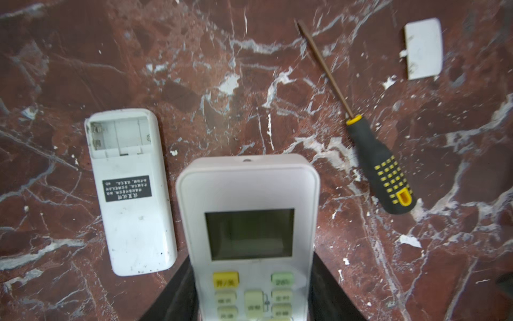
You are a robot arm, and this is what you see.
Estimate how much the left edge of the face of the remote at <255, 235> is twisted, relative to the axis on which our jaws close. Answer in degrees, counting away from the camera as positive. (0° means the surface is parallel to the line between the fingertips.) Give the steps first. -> Normal (right, down, forward): (0.03, 0.33, -0.94)
Line between the fingertips: (1.00, 0.00, 0.02)
Result: -1
